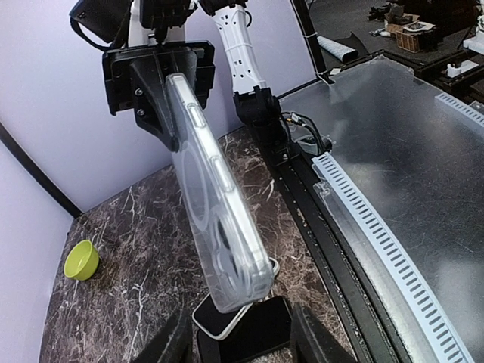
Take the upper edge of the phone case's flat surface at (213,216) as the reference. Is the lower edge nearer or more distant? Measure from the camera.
more distant
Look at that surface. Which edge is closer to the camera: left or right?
right
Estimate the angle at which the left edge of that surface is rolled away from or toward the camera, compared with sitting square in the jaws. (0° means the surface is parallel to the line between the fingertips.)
62 degrees away
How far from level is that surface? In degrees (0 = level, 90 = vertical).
59 degrees
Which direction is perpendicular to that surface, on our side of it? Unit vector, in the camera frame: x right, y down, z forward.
x=-0.88, y=0.16, z=-0.45
